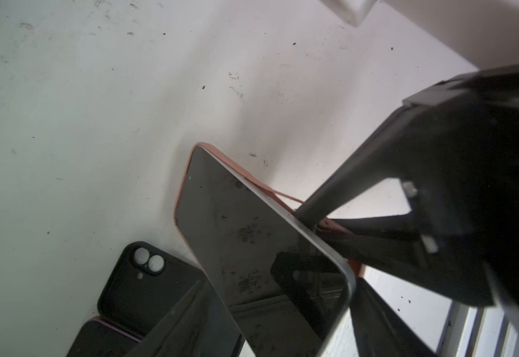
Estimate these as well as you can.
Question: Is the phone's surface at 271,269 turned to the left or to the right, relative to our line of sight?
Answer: left

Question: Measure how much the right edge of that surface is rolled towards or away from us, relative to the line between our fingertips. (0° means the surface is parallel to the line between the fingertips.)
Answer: towards by 36°

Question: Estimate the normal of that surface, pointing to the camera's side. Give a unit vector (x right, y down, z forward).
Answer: x=-0.66, y=-0.05, z=-0.75

